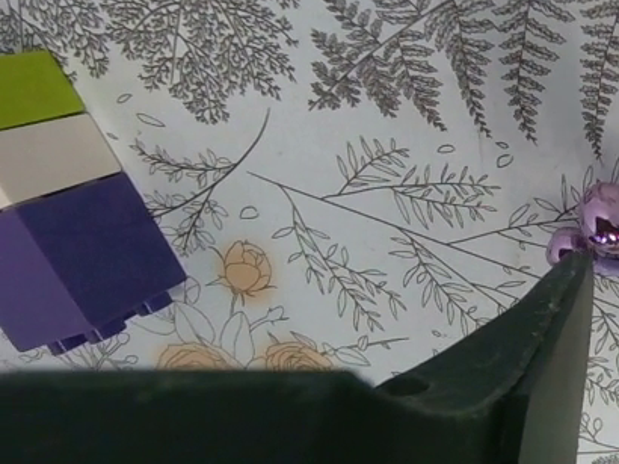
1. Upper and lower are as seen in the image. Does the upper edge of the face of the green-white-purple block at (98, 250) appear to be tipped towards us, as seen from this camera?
no
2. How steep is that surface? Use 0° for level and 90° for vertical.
89°
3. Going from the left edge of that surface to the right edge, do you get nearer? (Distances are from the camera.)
no
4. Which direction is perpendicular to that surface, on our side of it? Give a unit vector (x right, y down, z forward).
x=0.70, y=-0.23, z=-0.67
